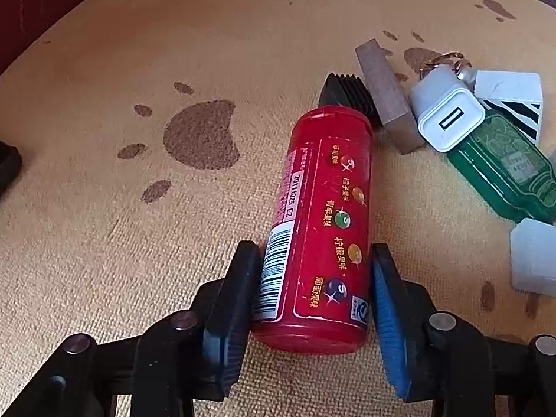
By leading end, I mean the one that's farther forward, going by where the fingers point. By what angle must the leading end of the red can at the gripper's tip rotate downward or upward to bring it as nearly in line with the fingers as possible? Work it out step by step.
Ends: upper (332, 105); lower (312, 353)
Axis, lower to upper (right, down, forward): x=0.14, y=-0.83, z=0.54
Fingers: x=0.07, y=-0.39, z=0.92
Result: turn it 34° down

